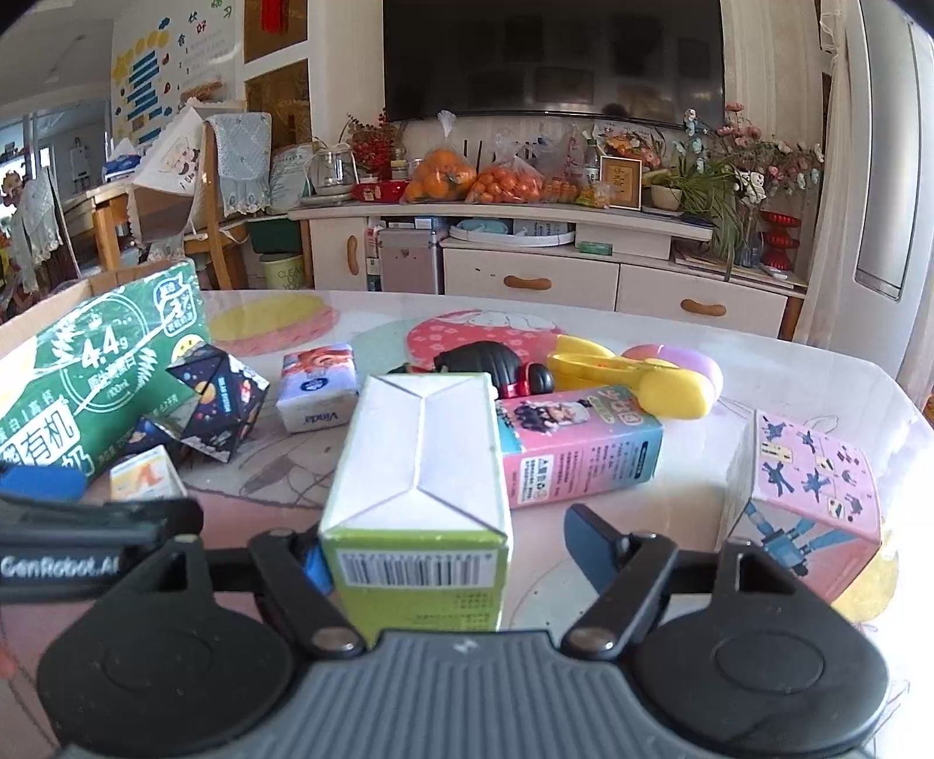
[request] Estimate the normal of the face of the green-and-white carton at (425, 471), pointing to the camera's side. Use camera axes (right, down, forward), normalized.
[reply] (-0.01, -0.87, -0.50)
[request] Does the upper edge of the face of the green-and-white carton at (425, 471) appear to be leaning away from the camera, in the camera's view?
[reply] yes
